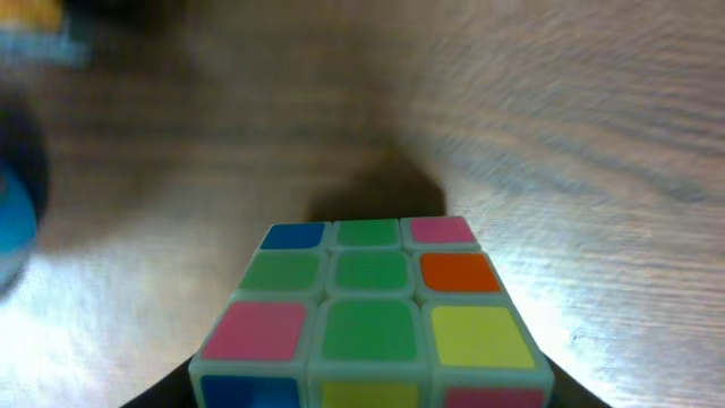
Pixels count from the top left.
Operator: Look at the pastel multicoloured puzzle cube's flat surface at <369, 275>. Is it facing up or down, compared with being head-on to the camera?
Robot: Up
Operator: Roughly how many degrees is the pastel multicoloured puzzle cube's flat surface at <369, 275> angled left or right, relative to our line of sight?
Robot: 5 deg left
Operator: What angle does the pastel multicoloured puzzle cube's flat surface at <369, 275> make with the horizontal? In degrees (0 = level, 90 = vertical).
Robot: 78 deg
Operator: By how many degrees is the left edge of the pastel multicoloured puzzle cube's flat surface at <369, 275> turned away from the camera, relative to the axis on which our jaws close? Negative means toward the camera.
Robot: 4
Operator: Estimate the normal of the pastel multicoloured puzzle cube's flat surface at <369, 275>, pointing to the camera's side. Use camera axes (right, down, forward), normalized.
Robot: (-0.06, -0.91, -0.42)
